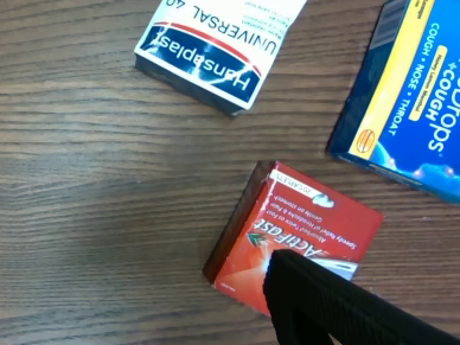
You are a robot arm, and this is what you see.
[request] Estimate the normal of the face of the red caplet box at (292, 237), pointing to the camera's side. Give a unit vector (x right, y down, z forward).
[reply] [0.24, 0.06, -0.97]
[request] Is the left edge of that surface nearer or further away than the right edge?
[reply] nearer
